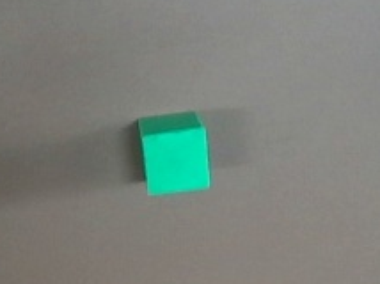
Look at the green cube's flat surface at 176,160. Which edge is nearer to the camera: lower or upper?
The upper edge.
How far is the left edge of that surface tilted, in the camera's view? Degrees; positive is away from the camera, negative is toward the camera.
-2
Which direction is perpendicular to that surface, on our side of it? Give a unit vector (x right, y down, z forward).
x=0.05, y=0.20, z=-0.98
